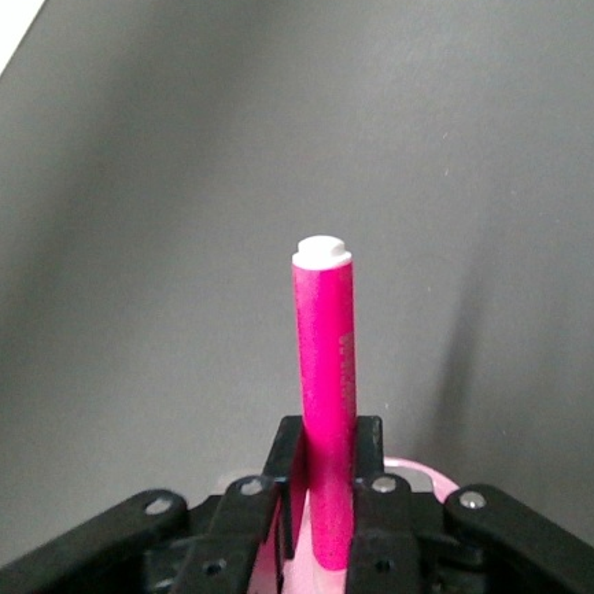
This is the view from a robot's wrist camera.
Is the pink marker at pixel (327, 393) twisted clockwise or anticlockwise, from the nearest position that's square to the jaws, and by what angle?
0°
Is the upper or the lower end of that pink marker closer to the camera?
The upper end
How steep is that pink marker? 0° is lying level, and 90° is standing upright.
35°
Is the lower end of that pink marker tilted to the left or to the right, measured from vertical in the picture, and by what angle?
To the right by 2°
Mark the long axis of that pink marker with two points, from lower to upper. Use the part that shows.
(335, 570) and (321, 236)
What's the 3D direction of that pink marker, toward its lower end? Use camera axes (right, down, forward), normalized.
(0.05, 0.95, 0.32)
